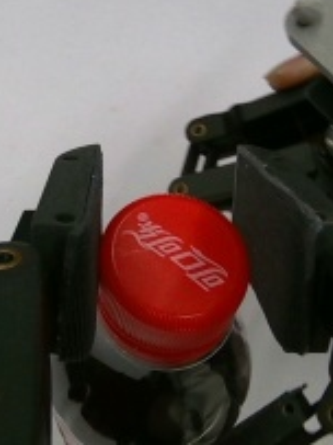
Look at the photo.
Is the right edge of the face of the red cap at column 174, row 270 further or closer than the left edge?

Further.

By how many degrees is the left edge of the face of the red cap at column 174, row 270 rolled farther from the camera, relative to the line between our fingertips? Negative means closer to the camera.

-4

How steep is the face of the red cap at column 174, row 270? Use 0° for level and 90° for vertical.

3 degrees.

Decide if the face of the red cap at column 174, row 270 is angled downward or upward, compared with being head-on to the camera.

Up.

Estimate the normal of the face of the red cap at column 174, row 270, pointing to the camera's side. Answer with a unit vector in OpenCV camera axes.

[0.12, -0.49, -0.86]

